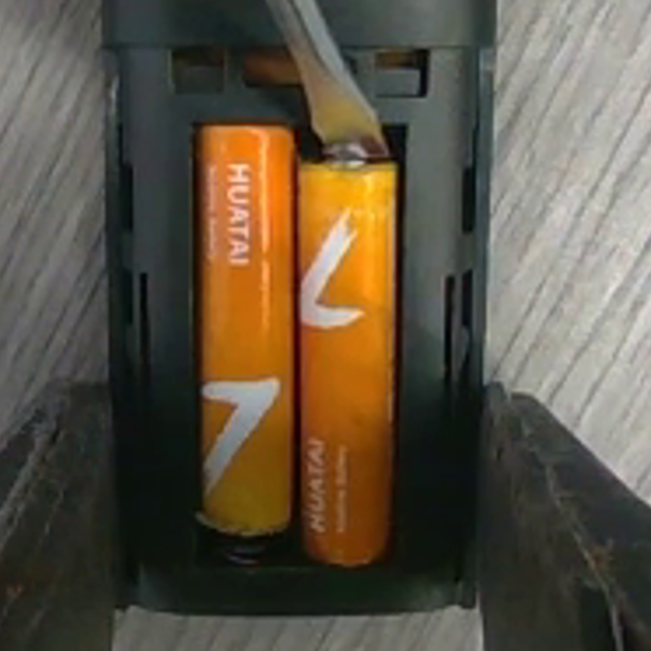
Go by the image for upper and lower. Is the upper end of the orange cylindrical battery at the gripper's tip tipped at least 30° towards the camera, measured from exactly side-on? no
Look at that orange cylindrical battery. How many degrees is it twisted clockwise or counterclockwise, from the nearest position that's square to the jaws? clockwise by 1°
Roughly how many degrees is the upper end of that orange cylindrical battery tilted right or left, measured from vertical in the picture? right by 1°
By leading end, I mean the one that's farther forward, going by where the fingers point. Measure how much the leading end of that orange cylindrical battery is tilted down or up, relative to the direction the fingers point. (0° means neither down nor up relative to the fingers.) up by 48°
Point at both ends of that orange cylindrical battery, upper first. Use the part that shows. (352, 162) and (343, 565)
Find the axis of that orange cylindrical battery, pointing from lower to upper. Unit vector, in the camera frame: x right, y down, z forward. x=0.02, y=-0.98, z=-0.20
